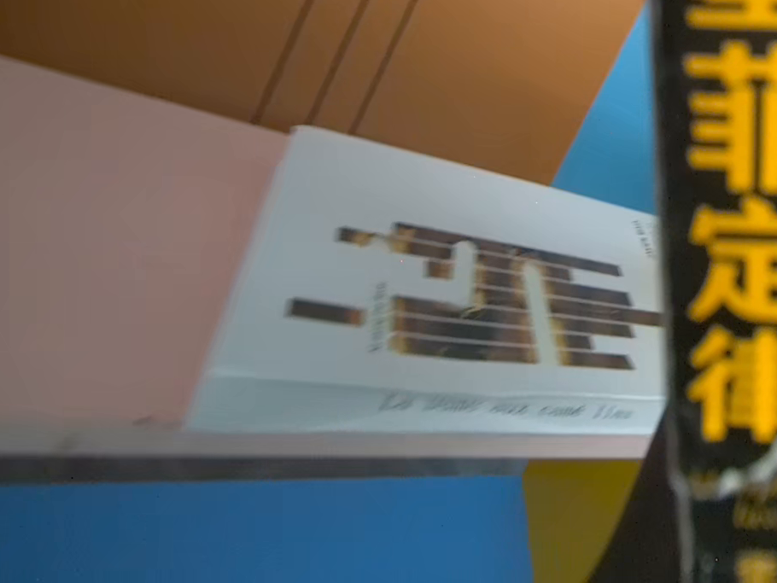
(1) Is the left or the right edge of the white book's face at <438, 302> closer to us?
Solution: the left edge
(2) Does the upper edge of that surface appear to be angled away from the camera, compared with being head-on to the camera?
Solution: yes
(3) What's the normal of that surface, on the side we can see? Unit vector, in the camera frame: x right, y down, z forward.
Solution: x=0.31, y=-0.72, z=-0.63
